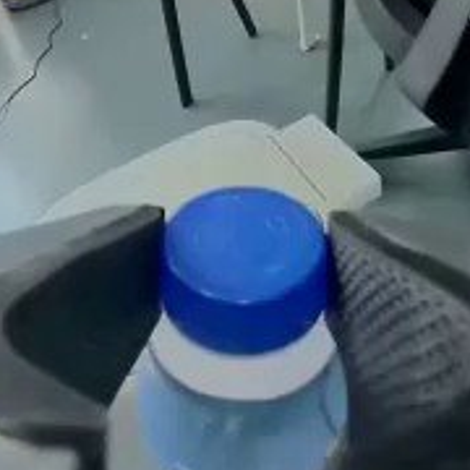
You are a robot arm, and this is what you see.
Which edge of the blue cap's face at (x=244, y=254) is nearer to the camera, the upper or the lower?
Lower
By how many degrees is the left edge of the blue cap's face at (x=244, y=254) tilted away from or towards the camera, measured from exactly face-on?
1 degree away
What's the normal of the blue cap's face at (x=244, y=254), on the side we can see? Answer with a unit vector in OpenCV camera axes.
[-0.04, -0.43, -0.90]
